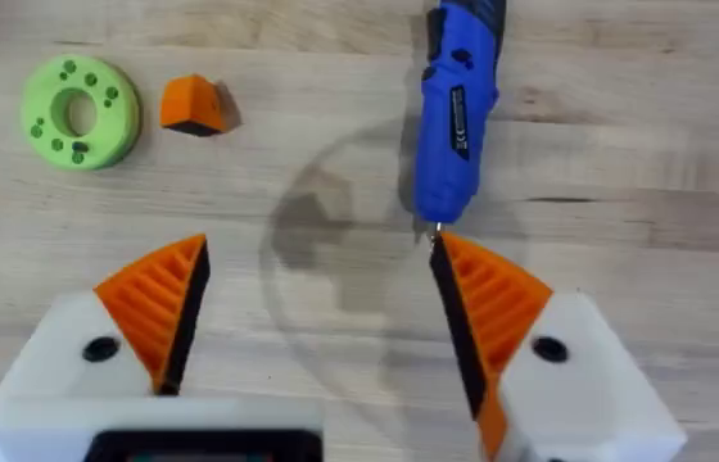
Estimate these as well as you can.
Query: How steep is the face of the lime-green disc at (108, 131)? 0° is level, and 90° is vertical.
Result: 0°.
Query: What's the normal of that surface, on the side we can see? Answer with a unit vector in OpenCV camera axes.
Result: x=0.02, y=0.12, z=-0.99
